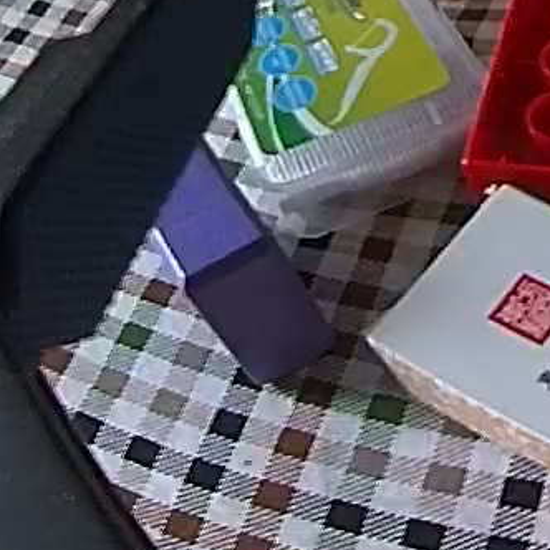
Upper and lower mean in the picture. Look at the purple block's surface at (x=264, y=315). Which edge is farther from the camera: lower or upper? The lower edge.
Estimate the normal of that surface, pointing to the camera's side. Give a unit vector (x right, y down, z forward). (0.43, 0.64, -0.64)
